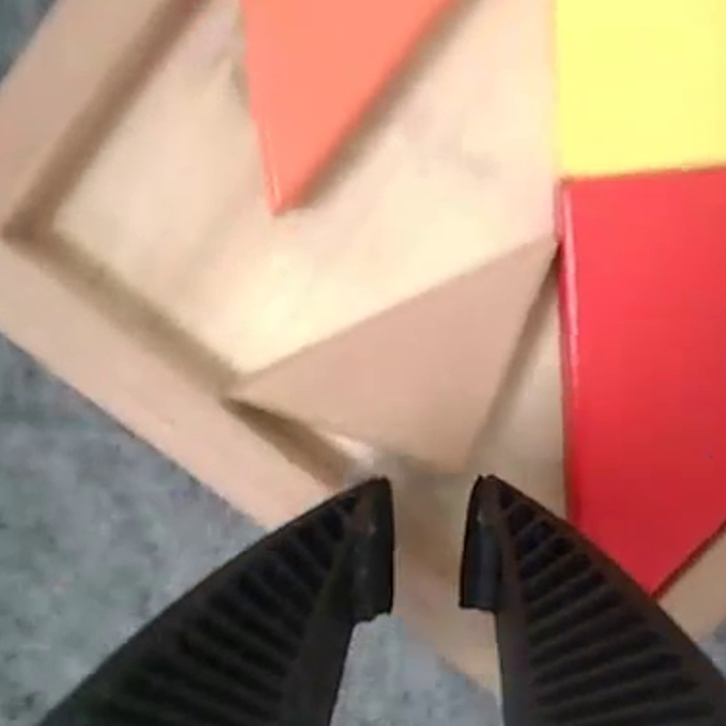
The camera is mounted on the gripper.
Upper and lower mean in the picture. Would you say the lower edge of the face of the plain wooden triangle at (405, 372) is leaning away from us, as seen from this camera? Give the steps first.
Normal (right, down, forward): x=-0.02, y=0.20, z=-0.98
Result: yes
